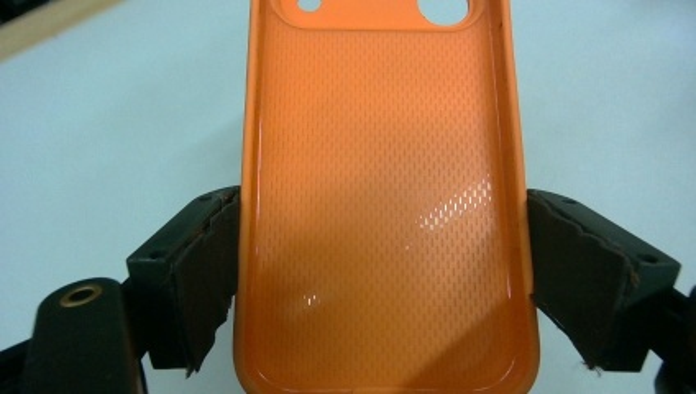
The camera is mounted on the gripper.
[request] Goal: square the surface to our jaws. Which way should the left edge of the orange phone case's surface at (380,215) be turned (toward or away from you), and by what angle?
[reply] turn it 1° away from me
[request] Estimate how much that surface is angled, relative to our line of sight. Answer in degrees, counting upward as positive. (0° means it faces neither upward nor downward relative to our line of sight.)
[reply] 8
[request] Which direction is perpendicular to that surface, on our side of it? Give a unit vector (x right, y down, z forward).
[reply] (0.02, -0.18, -0.98)
